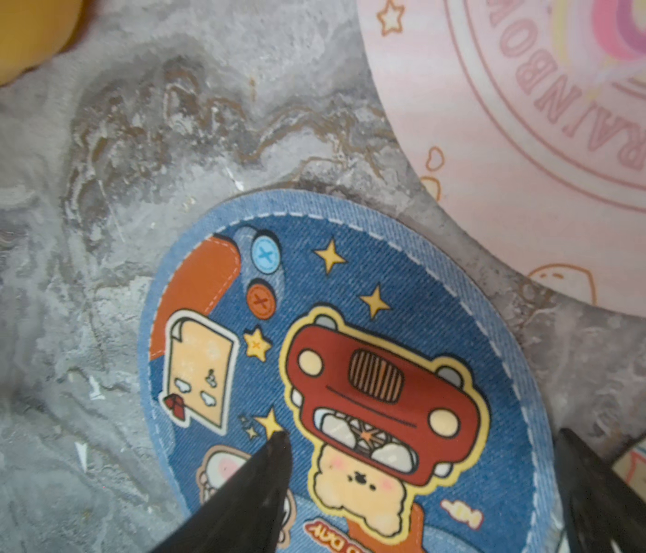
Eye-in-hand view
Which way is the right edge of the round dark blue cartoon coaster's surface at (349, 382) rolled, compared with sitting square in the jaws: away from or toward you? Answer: Toward
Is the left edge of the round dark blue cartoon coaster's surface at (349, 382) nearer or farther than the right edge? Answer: Farther
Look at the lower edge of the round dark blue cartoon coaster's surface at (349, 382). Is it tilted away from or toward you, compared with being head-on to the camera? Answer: Away
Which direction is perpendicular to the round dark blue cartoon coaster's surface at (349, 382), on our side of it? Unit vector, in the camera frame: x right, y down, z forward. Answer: (-0.56, 0.20, -0.80)
